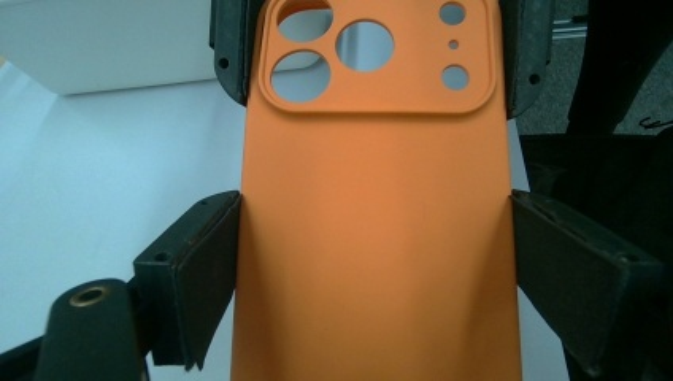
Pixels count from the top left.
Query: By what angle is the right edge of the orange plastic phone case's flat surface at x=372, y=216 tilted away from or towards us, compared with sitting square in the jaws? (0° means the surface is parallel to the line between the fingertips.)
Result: towards by 5°
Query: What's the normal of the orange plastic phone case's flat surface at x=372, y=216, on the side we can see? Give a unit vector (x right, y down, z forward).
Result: [-0.08, -0.11, -0.99]
